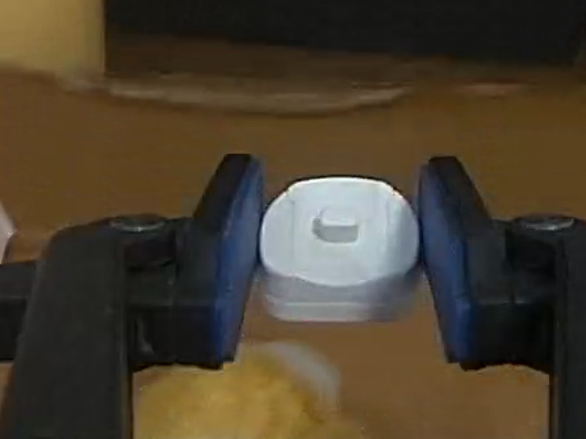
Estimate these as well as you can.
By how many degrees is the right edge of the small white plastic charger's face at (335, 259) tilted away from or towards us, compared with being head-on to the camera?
0 degrees
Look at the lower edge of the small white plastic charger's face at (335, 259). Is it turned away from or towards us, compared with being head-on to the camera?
towards
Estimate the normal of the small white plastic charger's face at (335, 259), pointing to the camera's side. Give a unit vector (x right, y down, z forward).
[-0.04, -0.57, -0.82]
